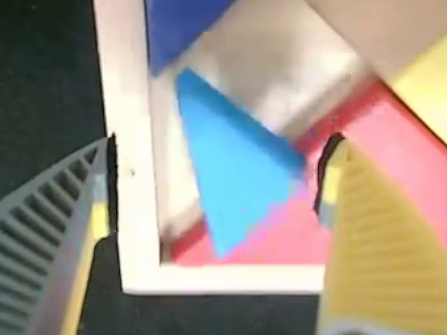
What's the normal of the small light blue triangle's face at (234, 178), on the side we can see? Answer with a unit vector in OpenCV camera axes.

x=-0.09, y=0.54, z=-0.84

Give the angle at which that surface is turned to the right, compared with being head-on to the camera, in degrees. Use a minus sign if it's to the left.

-5

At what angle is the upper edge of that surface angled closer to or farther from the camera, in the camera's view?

Closer to the camera by 34°.

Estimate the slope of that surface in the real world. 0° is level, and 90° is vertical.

8°.

